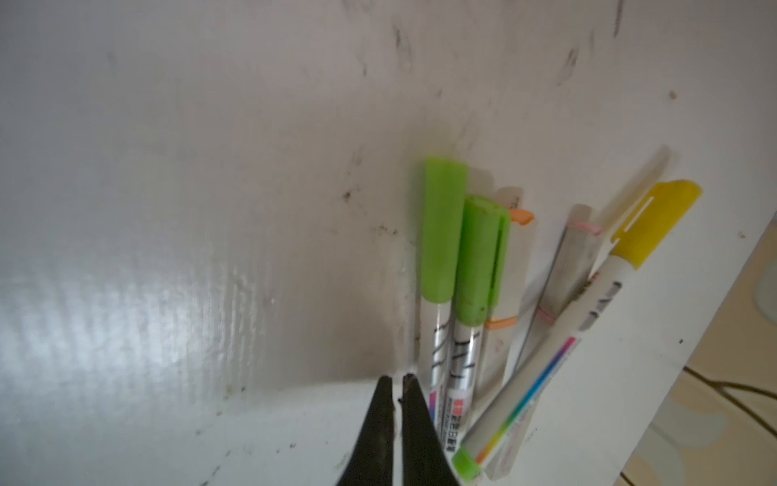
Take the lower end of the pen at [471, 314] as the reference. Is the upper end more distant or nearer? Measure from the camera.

nearer

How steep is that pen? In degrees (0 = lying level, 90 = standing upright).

1°

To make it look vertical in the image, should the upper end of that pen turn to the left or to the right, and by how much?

turn it 9° left

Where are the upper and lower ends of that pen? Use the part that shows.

[489, 197] and [450, 452]

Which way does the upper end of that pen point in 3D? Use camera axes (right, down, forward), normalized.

x=0.02, y=-0.92, z=-0.40

